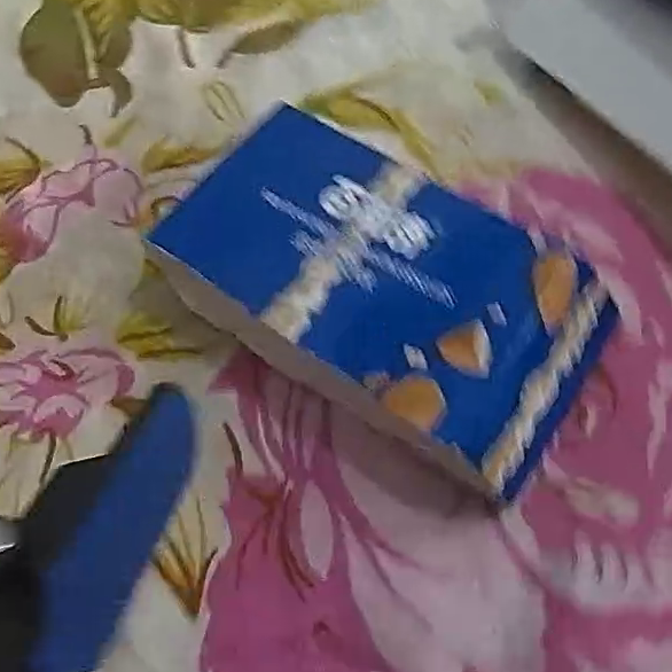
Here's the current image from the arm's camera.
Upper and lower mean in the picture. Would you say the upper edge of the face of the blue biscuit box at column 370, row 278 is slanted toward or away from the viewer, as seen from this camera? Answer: Away.
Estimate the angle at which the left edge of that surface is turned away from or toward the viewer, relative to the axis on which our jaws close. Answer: Toward by 2 degrees.
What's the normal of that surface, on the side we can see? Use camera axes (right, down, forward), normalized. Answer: x=-0.09, y=-0.41, z=-0.91
